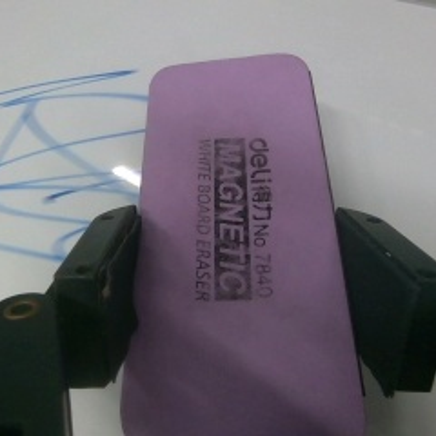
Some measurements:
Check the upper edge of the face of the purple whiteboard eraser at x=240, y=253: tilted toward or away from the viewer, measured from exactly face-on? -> Away
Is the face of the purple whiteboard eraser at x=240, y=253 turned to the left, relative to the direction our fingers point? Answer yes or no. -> Yes
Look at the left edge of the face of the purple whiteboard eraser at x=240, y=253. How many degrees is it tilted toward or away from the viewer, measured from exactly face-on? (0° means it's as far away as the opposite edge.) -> 2 deg away
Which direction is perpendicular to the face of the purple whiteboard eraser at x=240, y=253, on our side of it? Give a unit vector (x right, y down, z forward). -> (-0.09, -0.39, -0.91)
